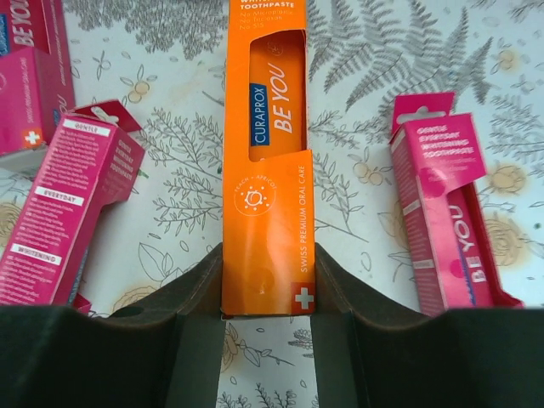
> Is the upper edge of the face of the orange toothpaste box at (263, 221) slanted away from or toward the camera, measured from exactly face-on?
Away from the camera
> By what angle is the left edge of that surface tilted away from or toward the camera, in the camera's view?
4° away from the camera
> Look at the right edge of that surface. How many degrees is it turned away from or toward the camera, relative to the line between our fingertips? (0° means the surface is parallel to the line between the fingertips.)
2° toward the camera
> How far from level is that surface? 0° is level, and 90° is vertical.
3°
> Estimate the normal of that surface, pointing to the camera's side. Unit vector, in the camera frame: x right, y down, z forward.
x=-0.04, y=-0.27, z=-0.96
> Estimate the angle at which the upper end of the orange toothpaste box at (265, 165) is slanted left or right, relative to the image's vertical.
2° left
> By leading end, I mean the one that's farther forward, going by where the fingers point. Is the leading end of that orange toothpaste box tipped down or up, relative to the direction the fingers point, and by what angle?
20° up
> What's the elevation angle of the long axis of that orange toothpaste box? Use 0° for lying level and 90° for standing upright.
8°
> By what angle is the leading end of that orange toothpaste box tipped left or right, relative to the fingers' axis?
2° left
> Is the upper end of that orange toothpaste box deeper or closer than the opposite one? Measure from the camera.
Deeper
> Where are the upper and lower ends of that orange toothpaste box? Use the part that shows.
(260, 0) and (270, 314)
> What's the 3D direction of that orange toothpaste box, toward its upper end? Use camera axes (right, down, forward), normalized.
x=-0.03, y=-0.94, z=0.35
